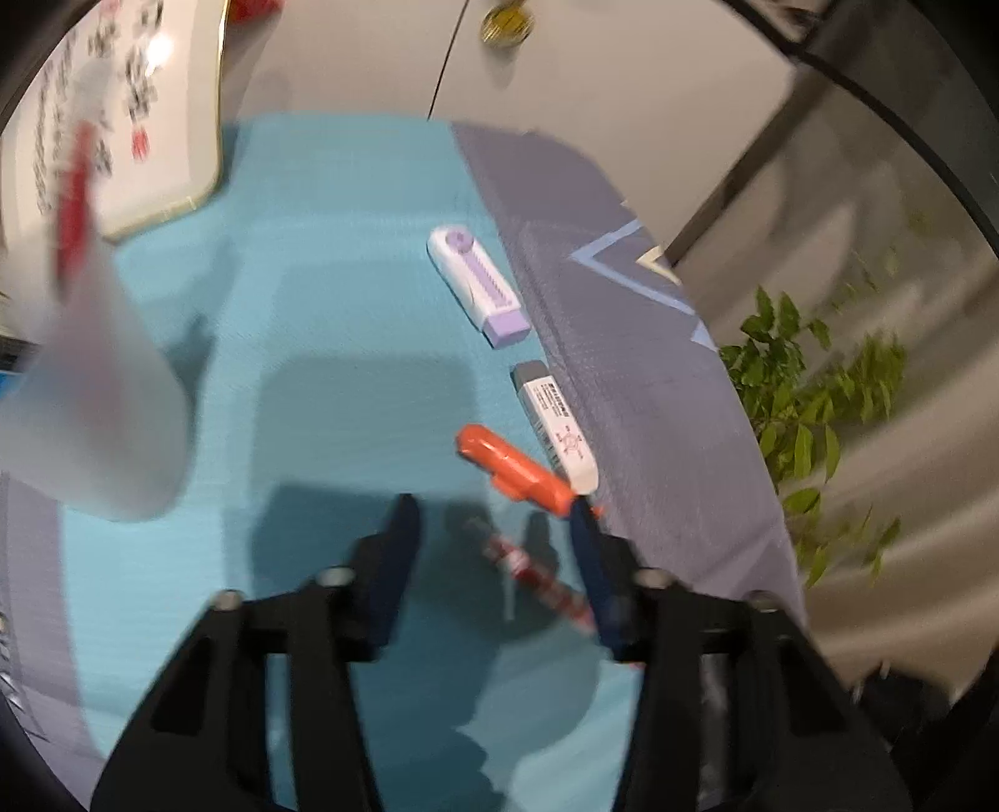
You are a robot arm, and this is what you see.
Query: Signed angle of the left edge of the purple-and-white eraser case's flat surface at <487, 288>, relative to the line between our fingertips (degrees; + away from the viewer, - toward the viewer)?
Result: -19
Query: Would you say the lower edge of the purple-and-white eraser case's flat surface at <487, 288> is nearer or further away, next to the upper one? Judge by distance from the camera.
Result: nearer
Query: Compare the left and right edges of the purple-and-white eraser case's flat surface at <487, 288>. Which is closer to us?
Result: left
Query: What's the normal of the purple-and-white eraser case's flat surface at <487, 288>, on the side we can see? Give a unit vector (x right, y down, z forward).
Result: [0.33, -0.42, -0.85]
